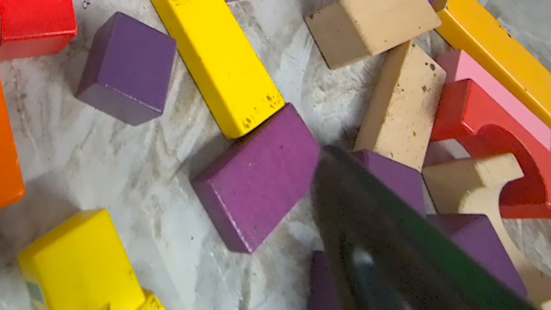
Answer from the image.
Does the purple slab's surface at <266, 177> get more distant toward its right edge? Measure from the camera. Yes
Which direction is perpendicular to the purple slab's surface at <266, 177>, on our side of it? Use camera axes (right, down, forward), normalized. (0.57, -0.14, -0.81)
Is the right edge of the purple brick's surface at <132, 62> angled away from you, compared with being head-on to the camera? Yes
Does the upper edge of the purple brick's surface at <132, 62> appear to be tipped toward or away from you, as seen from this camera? Away
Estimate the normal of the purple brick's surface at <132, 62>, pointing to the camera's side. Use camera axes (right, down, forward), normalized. (0.65, -0.10, -0.76)
